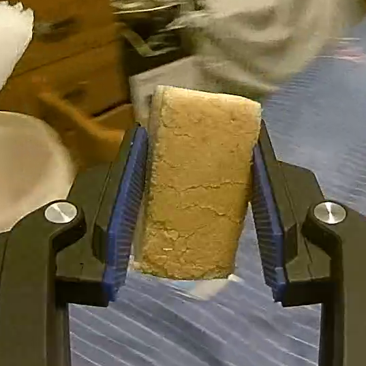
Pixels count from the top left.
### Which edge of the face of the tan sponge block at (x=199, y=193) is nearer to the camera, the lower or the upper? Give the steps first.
Normal (right, down, forward): [0.07, 0.18, -0.98]
Result: Upper

